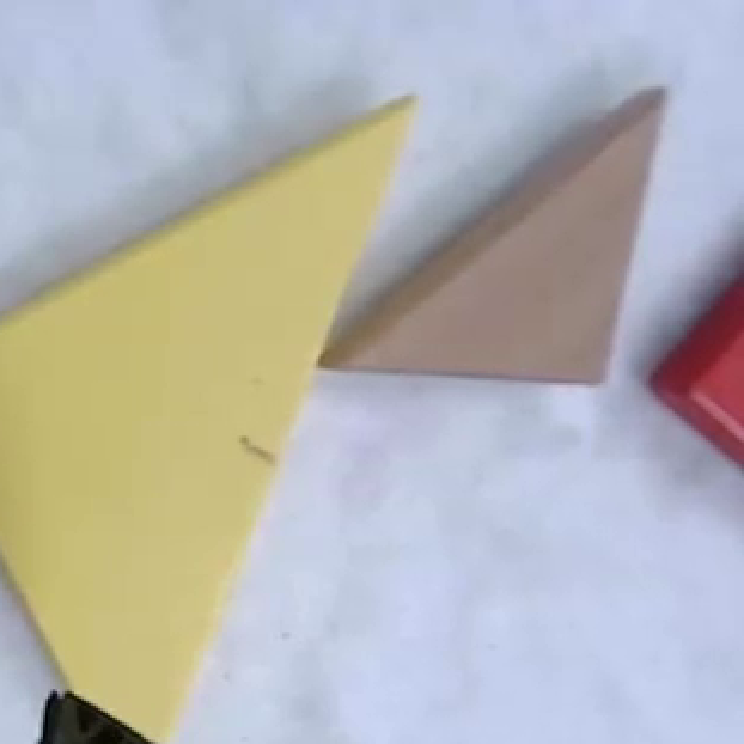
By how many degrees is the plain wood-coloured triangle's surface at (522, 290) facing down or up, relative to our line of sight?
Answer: Down by 4 degrees
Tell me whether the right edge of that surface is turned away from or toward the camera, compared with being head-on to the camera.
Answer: Away from the camera
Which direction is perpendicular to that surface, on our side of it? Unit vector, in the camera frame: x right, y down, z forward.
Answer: (0.32, 0.12, -0.94)
